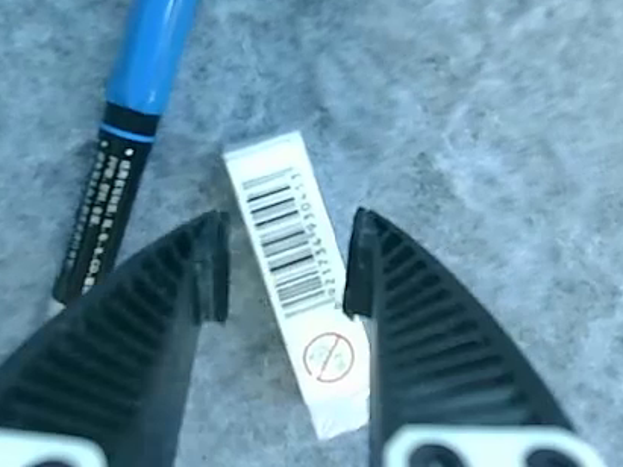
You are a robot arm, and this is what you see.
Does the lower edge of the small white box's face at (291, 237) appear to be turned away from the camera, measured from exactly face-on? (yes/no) Yes.
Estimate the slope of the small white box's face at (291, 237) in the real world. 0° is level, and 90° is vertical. 4 degrees.
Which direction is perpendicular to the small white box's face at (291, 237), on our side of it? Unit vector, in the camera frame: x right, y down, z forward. (0.13, 0.20, -0.97)
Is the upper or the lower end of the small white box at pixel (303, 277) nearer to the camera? Upper.
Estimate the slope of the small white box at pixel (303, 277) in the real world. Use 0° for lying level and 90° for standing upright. 1 degree.
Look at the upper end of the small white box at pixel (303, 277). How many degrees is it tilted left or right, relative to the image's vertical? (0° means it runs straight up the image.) 17 degrees left.
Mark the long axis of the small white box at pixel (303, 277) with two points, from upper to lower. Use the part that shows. (262, 140) and (349, 431)
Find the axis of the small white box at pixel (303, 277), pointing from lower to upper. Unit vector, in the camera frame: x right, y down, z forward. (-0.27, -0.92, -0.28)
